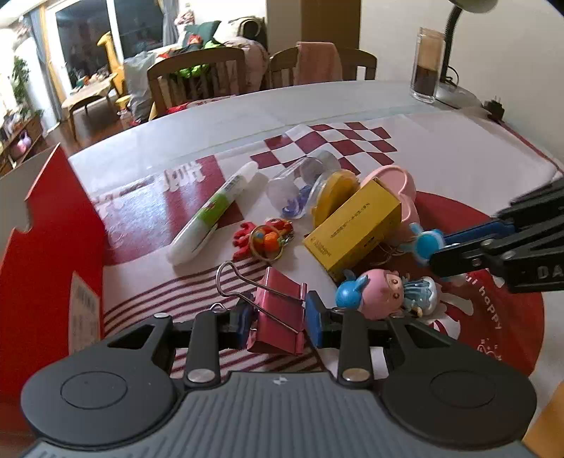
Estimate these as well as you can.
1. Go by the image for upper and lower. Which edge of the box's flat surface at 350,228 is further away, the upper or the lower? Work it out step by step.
Normal (right, down, forward): [-0.38, -0.40, -0.84]
Result: the upper edge
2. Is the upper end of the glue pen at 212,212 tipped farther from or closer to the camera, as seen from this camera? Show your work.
Ends: upper 254,161; lower 173,264
Axis, lower to upper (right, down, forward): [0.38, -0.70, 0.61]
Result: farther from the camera
